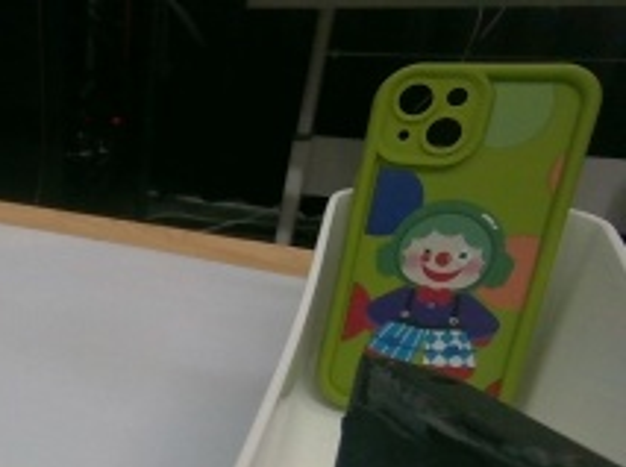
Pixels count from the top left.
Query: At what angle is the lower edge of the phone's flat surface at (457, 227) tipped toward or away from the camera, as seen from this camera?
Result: 0 degrees
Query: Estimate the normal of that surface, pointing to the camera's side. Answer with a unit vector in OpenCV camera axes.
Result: x=0.00, y=0.00, z=-1.00
